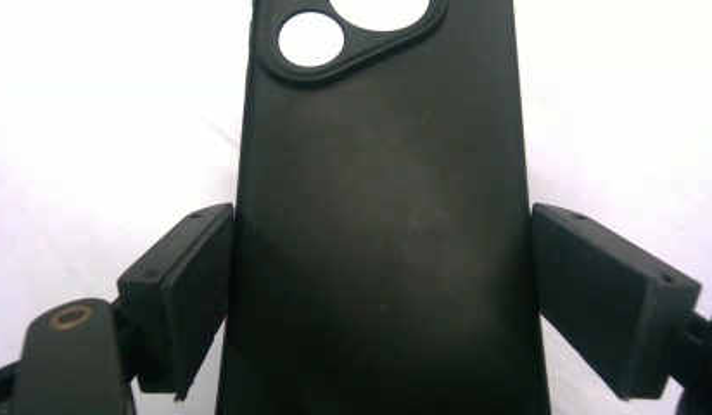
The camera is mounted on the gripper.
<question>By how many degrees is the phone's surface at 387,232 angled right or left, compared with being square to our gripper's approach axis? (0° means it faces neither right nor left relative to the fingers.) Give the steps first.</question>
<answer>Normal (right, down, forward): (0.03, -0.25, -0.97)
Fingers: (-0.03, -0.31, 0.95)
Result: 0°.</answer>
